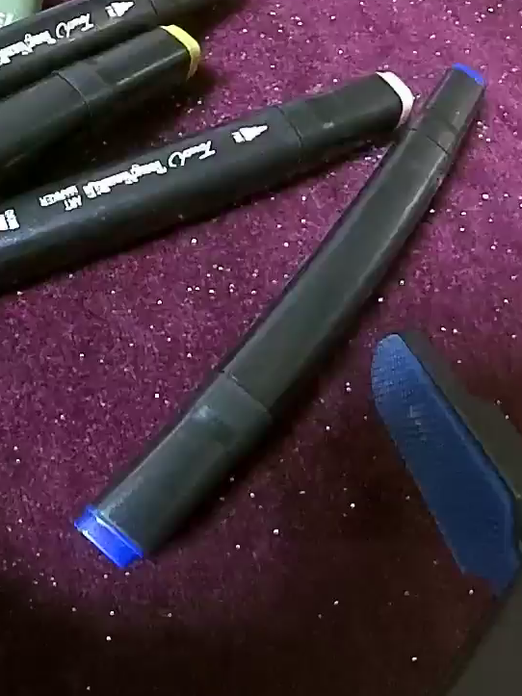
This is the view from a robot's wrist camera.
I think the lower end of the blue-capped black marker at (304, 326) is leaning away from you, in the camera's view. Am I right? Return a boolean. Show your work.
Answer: Ends: lower (102, 553); upper (471, 70)
Axis, upper to lower (right, down, forward): [-0.59, 0.72, -0.37]
Result: false
